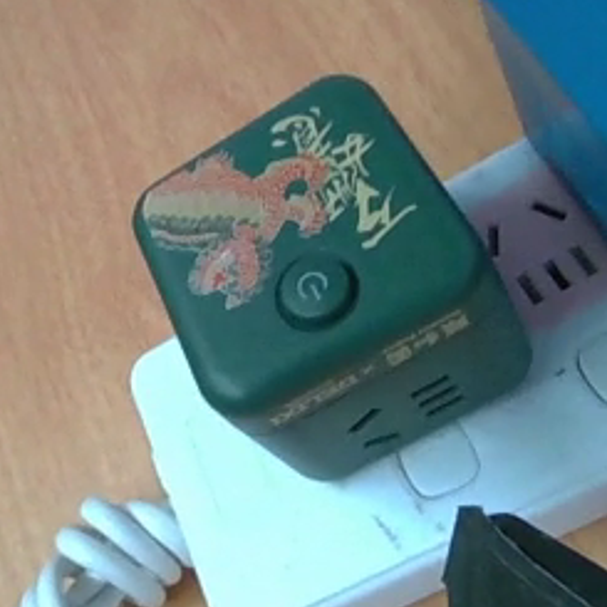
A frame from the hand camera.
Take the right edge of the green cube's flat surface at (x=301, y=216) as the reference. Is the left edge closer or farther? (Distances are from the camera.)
farther

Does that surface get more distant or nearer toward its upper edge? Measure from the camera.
more distant

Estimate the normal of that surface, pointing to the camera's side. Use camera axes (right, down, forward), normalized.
x=-0.31, y=-0.36, z=-0.88

